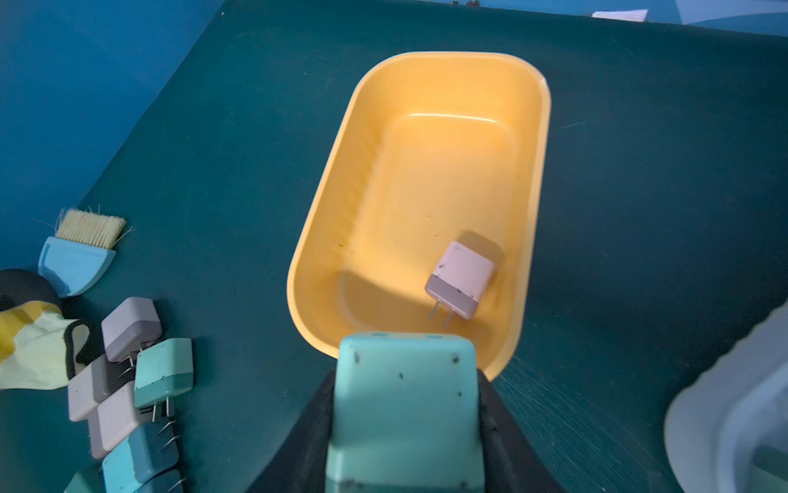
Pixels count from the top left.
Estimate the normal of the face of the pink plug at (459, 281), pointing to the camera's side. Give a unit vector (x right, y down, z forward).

x=-0.10, y=-0.36, z=-0.93

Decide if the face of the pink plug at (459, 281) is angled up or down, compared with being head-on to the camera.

Up

